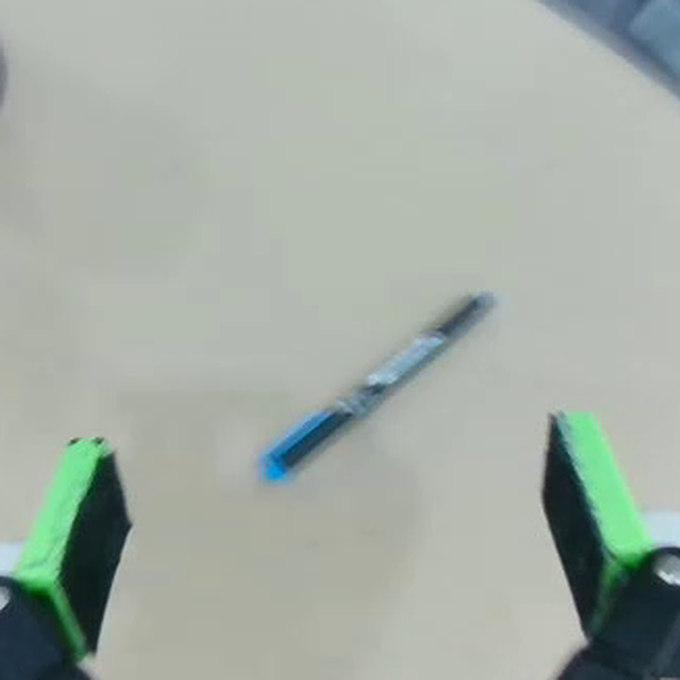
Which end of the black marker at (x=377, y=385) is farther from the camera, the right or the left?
Right
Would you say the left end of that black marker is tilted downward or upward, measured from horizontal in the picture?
Down
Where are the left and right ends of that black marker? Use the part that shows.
(x=260, y=473) and (x=492, y=295)
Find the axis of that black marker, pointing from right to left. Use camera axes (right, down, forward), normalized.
x=-0.78, y=0.57, z=-0.25
